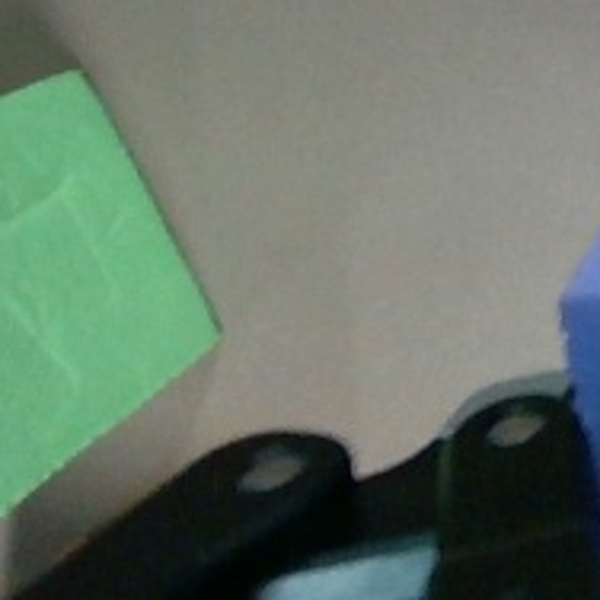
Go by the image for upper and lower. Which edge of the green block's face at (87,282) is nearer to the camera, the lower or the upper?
the lower edge
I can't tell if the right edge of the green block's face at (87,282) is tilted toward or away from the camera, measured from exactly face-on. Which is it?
away from the camera
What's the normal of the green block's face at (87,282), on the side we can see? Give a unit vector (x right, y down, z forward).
[0.73, -0.26, -0.63]
